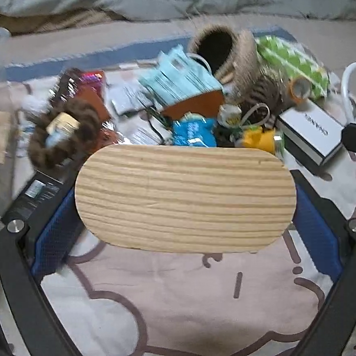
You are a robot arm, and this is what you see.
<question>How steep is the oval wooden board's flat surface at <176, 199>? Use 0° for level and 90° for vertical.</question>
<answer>34 degrees</answer>
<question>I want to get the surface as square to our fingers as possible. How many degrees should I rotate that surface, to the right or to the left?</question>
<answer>turn it 2 degrees to the right</answer>
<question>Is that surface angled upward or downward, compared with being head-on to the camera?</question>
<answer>downward</answer>
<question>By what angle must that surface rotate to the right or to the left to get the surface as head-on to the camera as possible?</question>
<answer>turn it 2 degrees to the right</answer>
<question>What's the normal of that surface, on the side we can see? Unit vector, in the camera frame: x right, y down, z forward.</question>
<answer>(-0.04, 0.08, -1.00)</answer>
